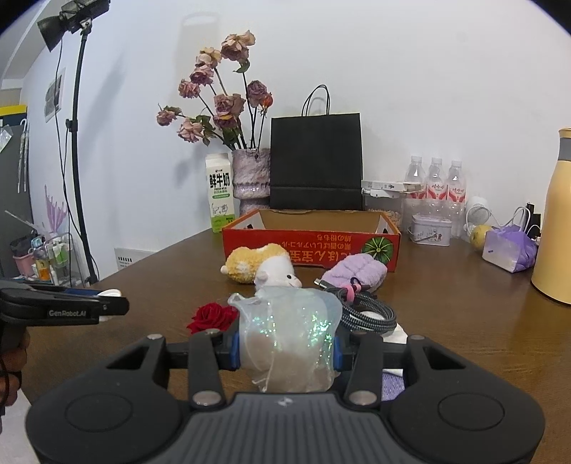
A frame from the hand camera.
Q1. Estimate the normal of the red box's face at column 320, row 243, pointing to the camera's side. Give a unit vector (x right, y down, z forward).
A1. (-0.20, 0.29, -0.93)

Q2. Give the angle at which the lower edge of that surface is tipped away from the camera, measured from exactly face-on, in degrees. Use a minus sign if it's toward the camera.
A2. 19

